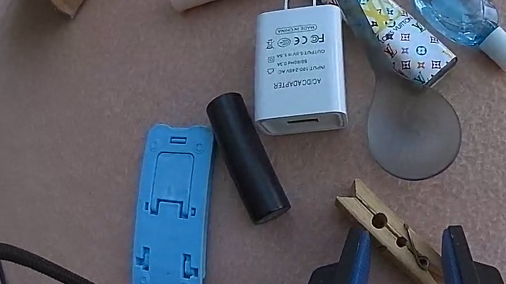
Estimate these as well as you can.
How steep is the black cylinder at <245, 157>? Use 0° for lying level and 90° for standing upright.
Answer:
3 degrees
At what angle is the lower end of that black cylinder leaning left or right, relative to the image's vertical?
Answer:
Right by 23 degrees
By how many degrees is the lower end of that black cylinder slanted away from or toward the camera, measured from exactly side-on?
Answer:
Toward the camera by 16 degrees
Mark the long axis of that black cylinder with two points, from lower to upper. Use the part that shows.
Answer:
<273, 219> and <221, 94>
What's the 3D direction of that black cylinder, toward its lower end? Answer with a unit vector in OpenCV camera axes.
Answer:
[0.38, 0.88, -0.30]
